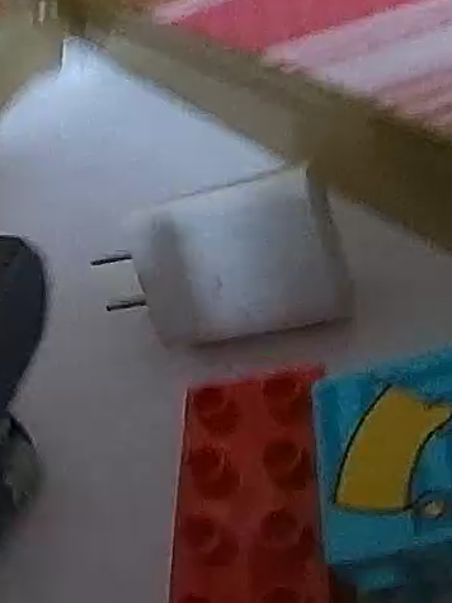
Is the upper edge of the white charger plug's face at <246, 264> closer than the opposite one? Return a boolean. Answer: true
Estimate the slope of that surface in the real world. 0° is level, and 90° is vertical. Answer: 60°
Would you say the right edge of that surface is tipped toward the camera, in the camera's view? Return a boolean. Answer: true
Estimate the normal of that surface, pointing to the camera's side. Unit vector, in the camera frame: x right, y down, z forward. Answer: [-0.25, 0.40, -0.88]
